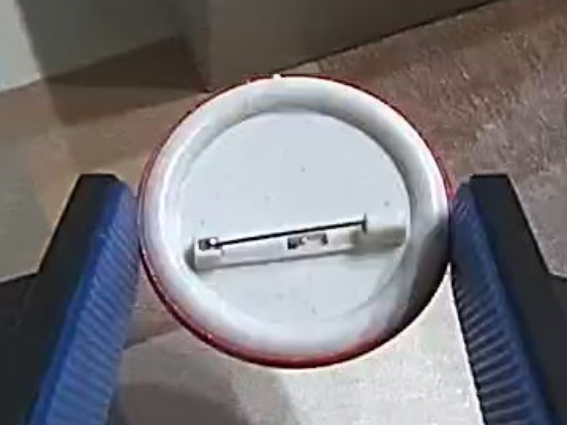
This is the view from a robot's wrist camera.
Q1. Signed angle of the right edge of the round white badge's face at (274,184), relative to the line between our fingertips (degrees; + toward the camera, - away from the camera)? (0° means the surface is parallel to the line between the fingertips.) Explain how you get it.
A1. Normal (right, down, forward): [0.04, -0.32, -0.95]
Line between the fingertips: [1.00, 0.00, 0.00]
Result: -2

